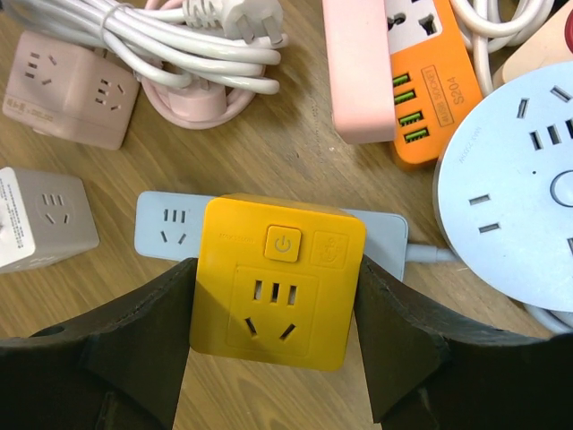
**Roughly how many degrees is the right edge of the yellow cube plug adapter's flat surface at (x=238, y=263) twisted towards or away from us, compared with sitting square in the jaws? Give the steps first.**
Normal (right, down, forward): x=0.00, y=0.04, z=-1.00
Line between the fingertips: x=1.00, y=-0.01, z=-0.01
Result: 0 degrees

